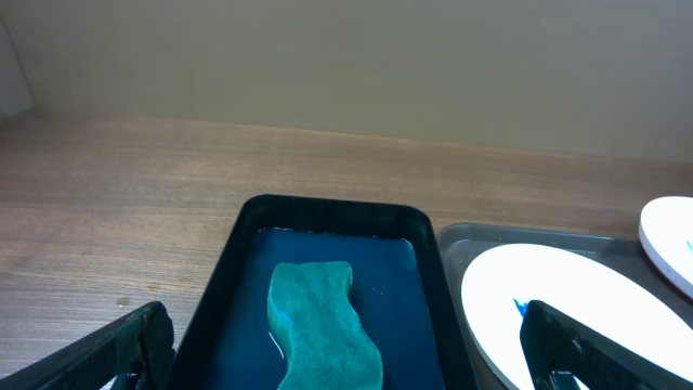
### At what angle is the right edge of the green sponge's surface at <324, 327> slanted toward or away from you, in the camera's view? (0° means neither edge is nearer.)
Away by 2°.

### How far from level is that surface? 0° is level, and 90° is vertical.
1°.

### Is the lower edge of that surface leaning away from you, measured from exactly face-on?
No.

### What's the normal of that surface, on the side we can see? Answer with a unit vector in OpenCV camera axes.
[0.07, -0.82, -0.56]

